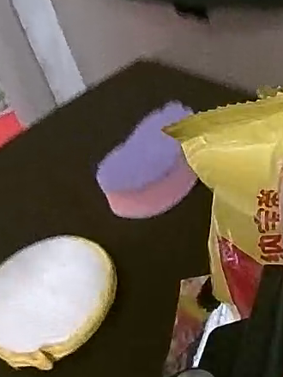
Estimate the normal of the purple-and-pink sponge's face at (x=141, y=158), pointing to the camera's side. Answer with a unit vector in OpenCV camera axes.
(-0.36, -0.71, -0.60)
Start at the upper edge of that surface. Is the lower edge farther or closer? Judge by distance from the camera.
Closer.
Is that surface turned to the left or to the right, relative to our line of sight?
To the left.
